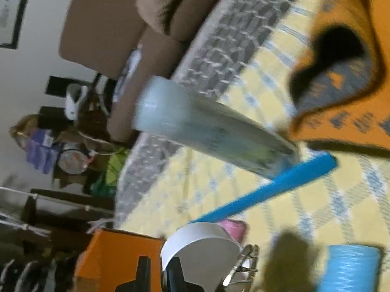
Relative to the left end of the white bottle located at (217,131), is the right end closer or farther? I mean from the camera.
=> Farther
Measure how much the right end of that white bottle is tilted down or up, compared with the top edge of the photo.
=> Down by 25°
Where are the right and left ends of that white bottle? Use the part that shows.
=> (292,171) and (139,98)
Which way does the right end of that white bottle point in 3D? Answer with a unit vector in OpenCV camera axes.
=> [0.85, 0.35, 0.39]
